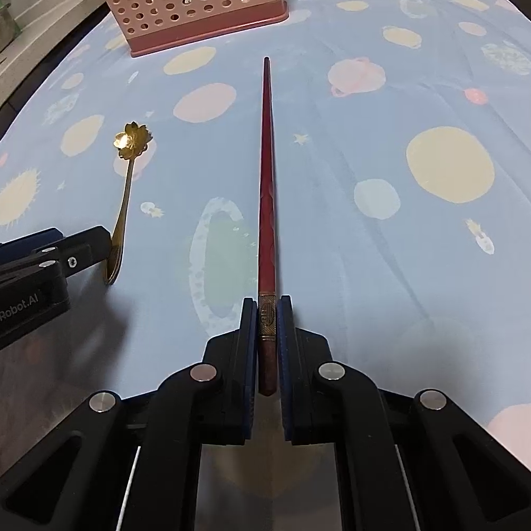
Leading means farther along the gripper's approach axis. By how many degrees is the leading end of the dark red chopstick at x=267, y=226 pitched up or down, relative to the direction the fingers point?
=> Up by 39°.
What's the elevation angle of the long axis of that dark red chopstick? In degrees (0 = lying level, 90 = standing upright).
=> 5°.
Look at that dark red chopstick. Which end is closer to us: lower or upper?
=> Lower.
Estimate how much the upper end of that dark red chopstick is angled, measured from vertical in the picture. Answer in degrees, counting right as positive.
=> 0
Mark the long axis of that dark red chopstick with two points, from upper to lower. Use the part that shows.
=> x=266, y=57 and x=267, y=395
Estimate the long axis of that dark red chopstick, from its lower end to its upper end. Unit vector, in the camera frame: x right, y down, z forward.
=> x=0.00, y=-0.87, z=0.50
